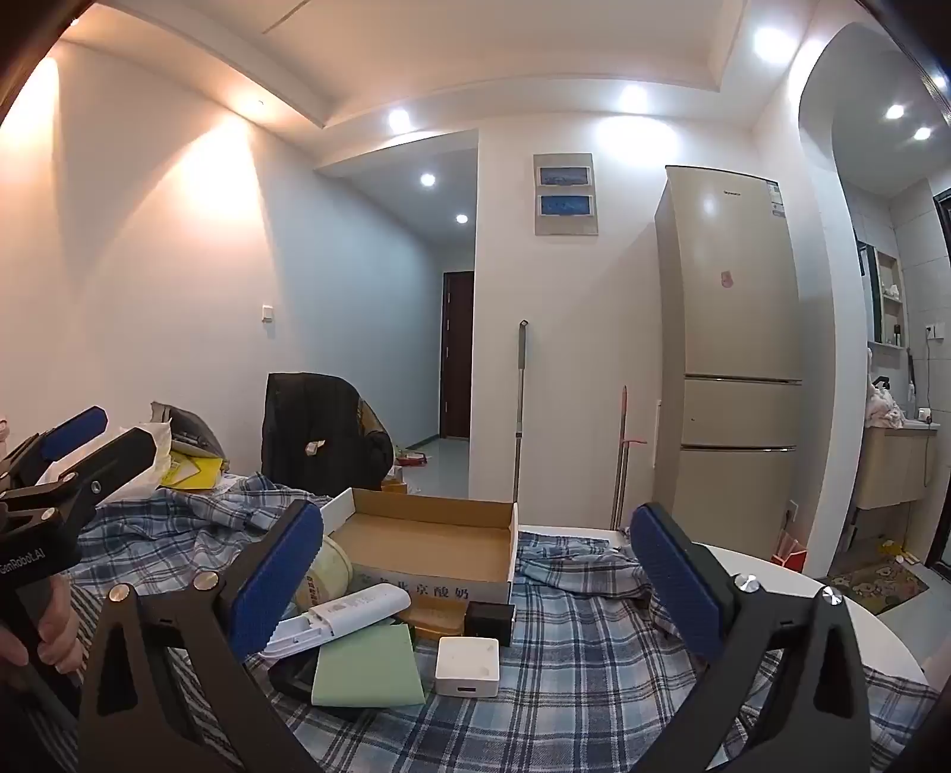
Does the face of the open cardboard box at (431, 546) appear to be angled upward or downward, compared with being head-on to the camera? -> upward
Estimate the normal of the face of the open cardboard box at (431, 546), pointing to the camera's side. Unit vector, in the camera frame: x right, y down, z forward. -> [0.01, -1.00, -0.10]
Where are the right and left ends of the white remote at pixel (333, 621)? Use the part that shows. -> (404, 587) and (261, 649)
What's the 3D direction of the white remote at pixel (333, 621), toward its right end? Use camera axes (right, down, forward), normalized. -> [0.63, -0.05, 0.78]
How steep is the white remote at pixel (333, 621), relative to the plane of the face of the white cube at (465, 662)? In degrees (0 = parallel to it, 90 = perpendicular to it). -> 1°
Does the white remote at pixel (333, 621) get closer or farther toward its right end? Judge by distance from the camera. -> farther
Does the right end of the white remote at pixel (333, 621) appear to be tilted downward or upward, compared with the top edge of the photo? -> upward
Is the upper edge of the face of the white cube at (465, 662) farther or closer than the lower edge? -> farther
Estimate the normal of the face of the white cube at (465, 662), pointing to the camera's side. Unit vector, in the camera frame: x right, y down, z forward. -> [0.02, -1.00, -0.05]
